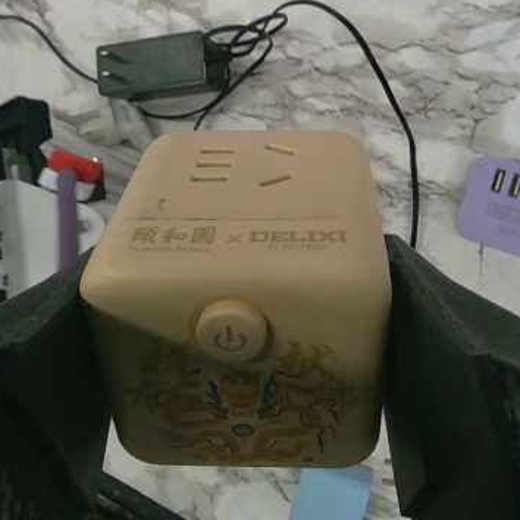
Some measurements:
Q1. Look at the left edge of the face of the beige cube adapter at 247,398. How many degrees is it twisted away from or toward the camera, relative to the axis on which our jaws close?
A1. 0°

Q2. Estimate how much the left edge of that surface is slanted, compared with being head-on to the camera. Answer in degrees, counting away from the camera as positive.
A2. 4

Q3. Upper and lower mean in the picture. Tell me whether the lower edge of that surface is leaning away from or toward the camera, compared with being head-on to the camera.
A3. away from the camera

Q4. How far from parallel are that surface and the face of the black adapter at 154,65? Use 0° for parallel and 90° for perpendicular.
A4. 31°

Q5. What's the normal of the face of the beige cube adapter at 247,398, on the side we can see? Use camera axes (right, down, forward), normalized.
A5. [-0.03, 0.58, -0.81]

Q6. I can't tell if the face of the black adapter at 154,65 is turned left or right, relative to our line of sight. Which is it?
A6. left

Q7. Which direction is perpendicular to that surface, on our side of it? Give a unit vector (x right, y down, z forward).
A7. [-0.27, 0.12, -0.95]

